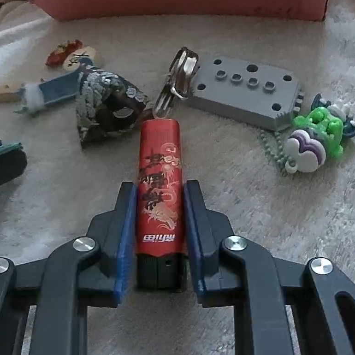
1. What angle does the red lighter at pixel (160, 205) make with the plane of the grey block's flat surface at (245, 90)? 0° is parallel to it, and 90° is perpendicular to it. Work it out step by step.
Ends: lower (160, 290); upper (161, 119)
Axis, upper to lower (right, down, forward): (0.03, 0.87, -0.49)
Other normal: (-0.20, -0.46, -0.87)
Result: 1°
